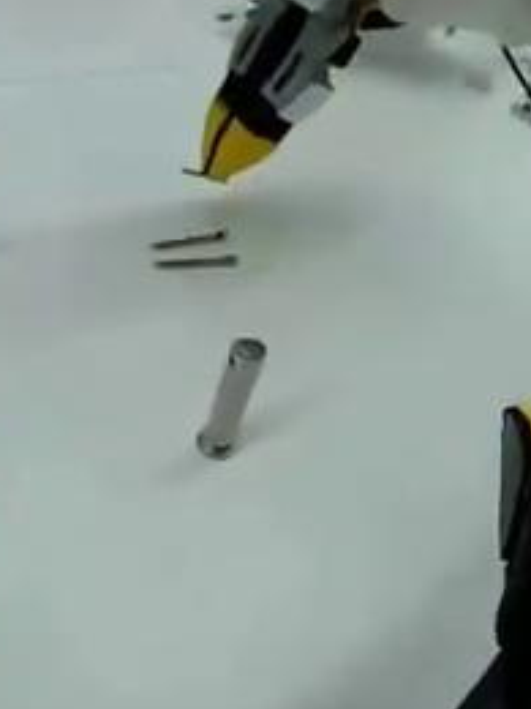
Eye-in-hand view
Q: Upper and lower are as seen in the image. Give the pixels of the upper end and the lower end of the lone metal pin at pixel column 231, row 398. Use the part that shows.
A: column 252, row 338 and column 210, row 458
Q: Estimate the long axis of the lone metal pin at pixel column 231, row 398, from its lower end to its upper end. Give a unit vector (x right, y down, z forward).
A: (0.25, -0.69, -0.68)
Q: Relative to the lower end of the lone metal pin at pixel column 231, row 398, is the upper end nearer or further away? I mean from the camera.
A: Nearer
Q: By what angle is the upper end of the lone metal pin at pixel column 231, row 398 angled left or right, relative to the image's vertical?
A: 20 deg right
